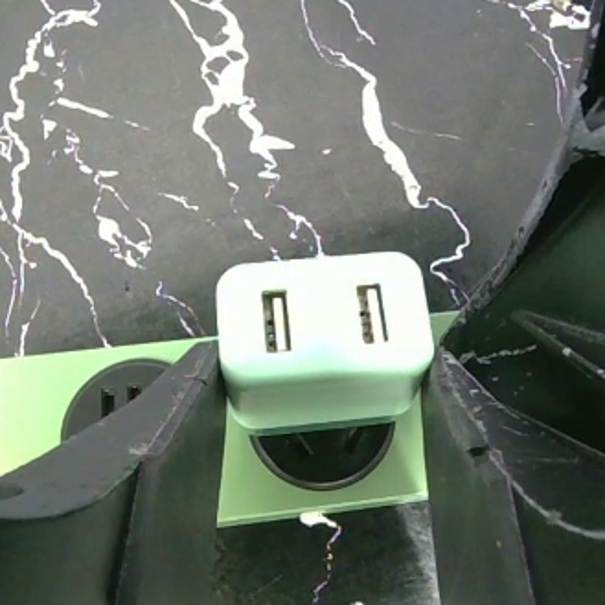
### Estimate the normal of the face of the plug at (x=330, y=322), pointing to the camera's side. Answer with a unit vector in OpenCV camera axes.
[0.01, -0.36, -0.93]

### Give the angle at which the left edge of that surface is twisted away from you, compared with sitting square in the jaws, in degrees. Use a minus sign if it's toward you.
-3

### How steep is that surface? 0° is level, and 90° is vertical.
4°

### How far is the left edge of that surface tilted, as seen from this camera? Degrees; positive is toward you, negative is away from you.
3

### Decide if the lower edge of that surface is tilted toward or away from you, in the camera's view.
toward

